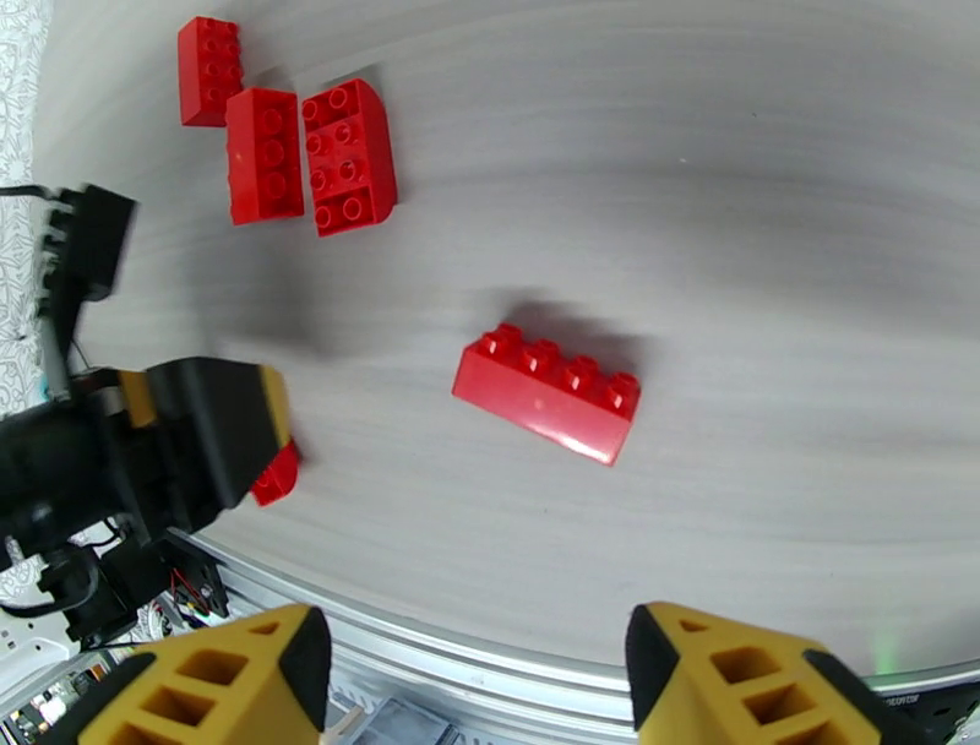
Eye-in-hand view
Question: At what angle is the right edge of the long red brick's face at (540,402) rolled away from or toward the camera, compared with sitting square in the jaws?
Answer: 23° toward.

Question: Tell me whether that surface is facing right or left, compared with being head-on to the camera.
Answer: Left.

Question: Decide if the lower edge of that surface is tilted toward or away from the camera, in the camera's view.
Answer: Away.

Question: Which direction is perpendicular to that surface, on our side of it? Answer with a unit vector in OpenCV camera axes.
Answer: (-0.38, 0.26, -0.89)

